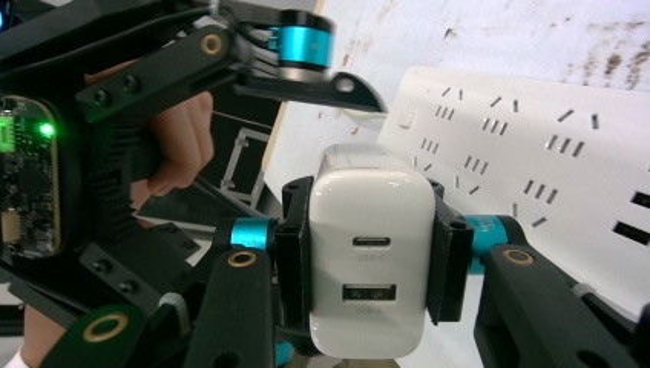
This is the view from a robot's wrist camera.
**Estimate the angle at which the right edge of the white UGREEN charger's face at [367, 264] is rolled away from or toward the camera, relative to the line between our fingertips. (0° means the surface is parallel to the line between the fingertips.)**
0 degrees

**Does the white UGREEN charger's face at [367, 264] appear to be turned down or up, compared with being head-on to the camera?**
Down

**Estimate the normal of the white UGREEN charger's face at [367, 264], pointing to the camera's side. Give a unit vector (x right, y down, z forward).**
[0.00, 0.22, -0.98]

